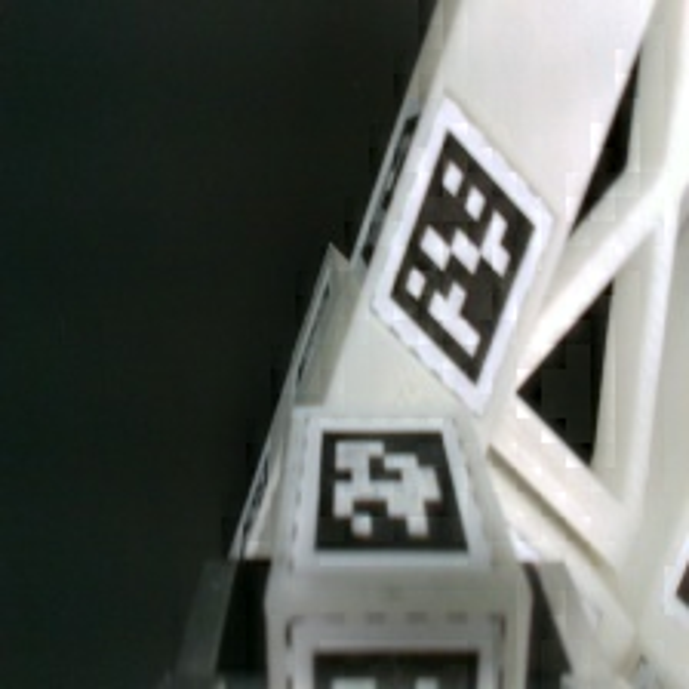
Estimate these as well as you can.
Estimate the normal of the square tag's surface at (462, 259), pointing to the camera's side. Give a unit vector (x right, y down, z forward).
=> (0.07, 0.17, -0.98)
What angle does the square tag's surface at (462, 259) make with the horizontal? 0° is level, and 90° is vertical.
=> 3 degrees
